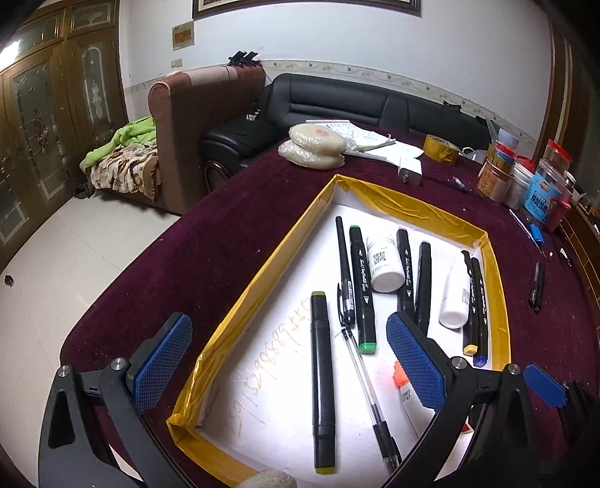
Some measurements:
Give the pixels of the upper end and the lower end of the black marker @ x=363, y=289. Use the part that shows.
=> x=354, y=225 and x=367, y=353
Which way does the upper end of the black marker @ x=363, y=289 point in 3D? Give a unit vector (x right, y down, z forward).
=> [0.07, -0.72, 0.69]
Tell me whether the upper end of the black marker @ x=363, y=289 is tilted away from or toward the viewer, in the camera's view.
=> away
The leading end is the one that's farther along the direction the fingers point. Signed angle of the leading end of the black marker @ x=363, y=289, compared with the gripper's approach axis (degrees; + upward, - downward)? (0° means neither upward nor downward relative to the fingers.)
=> 31
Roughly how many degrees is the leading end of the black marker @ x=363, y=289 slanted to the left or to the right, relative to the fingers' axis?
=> 7° right
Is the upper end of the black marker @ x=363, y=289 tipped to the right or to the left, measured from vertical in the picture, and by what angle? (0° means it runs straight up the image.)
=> 6° left
